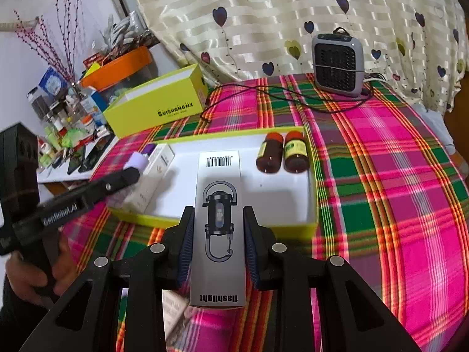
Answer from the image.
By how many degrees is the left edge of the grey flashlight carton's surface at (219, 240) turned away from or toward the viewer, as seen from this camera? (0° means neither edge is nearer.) away by 5°
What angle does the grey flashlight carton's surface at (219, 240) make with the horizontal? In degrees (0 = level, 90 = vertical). 16°
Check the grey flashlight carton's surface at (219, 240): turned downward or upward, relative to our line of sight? up
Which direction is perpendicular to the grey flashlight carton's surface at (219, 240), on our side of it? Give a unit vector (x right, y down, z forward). (-0.01, -0.56, -0.83)
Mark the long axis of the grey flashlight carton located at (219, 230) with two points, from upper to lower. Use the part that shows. (221, 150) and (217, 308)
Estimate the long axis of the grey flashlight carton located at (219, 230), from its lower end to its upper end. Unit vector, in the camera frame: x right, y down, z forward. (-0.02, -0.83, 0.55)
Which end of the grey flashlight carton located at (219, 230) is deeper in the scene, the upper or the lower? upper
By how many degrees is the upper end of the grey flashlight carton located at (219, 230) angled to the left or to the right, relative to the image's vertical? right by 1°
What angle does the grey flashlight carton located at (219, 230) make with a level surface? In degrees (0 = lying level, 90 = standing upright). 9°
